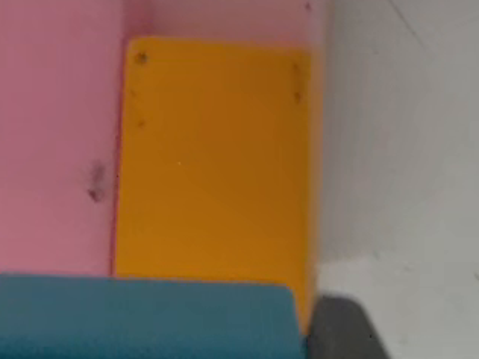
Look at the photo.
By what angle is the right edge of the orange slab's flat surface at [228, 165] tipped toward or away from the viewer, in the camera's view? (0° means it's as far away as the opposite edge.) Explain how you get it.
Normal (right, down, forward): x=-0.12, y=0.16, z=-0.98
Result: 7° toward
